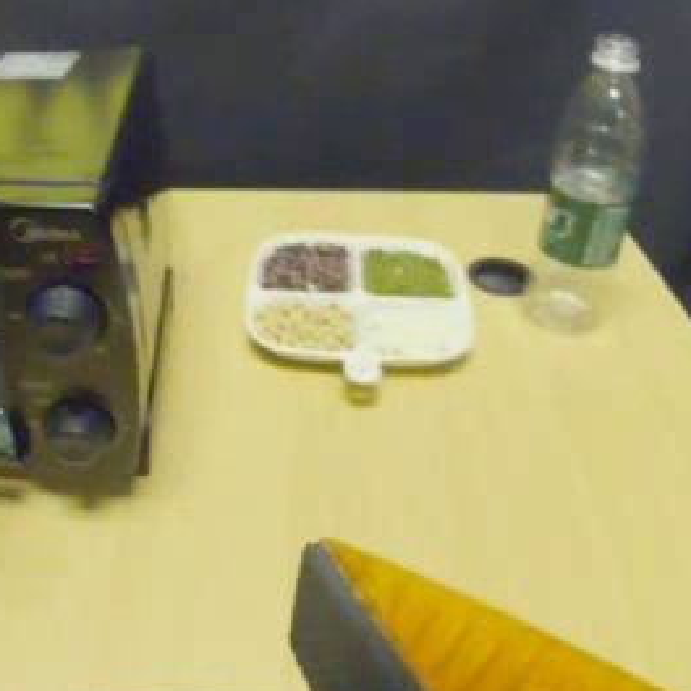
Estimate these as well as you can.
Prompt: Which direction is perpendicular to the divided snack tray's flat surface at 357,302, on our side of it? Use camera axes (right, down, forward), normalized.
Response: x=0.10, y=-0.73, z=-0.68

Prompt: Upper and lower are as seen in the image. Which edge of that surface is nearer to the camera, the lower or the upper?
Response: lower

